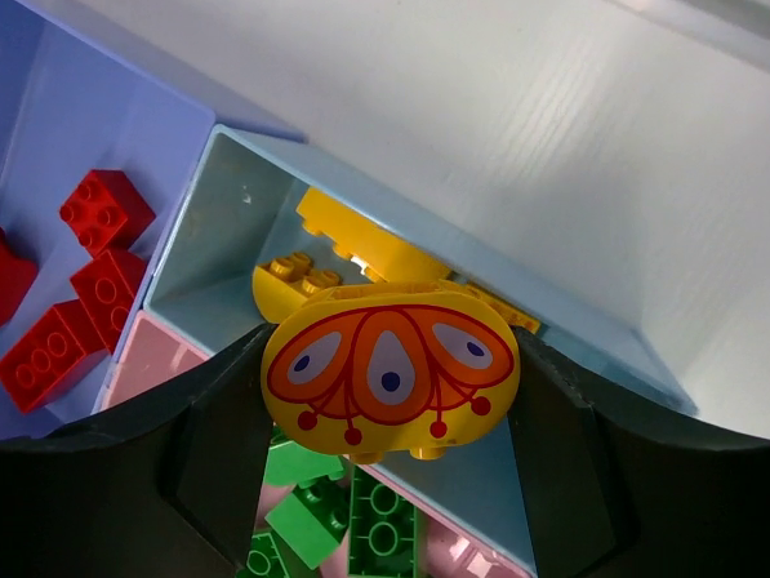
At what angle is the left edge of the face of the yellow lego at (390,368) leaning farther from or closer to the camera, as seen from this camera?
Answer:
1 degree closer.
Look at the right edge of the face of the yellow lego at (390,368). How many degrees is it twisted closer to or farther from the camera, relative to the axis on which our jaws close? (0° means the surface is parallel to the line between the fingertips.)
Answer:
2 degrees farther.
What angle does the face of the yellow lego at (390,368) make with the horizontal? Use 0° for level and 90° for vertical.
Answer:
18 degrees.
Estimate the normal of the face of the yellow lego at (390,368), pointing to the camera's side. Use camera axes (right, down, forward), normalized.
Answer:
(0.01, 0.05, -1.00)
